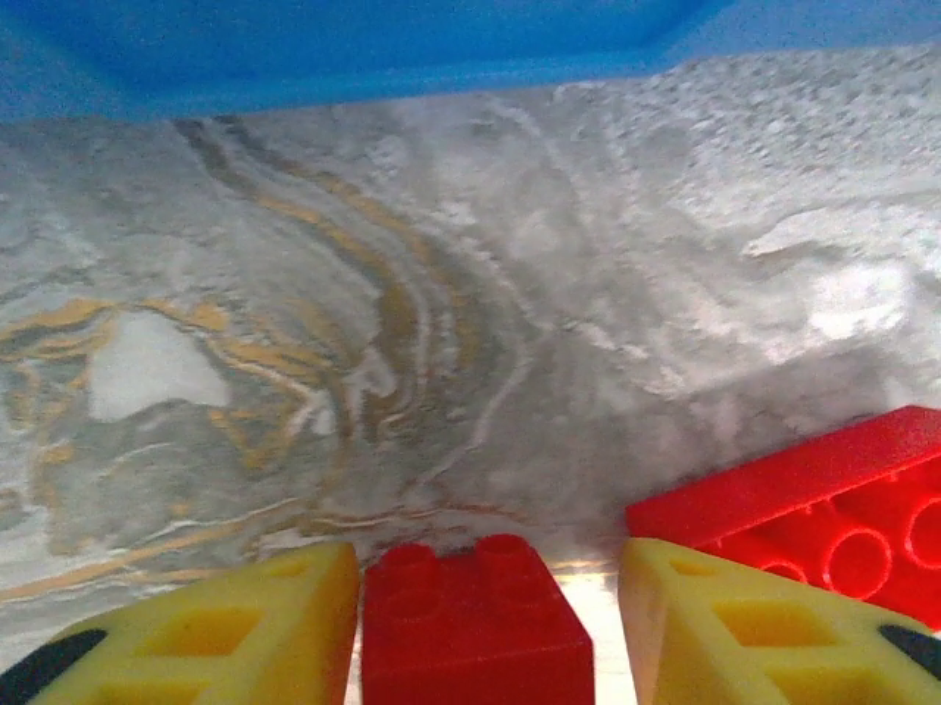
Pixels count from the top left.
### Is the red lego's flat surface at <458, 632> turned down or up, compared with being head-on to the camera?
up

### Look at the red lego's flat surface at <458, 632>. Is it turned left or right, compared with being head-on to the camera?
left

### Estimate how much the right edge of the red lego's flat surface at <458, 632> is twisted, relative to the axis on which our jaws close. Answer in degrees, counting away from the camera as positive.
-4

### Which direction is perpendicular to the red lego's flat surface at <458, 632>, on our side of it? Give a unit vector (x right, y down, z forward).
[-0.08, -0.98, -0.19]

